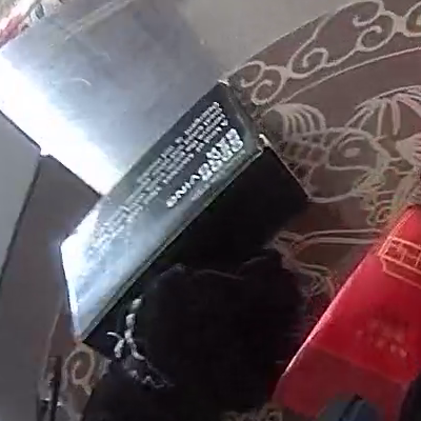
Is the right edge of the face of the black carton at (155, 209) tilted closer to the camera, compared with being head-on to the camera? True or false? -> true
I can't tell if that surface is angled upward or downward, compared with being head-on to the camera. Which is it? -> up
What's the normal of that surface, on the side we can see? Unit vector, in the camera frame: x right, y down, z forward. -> (-0.64, -0.51, -0.57)
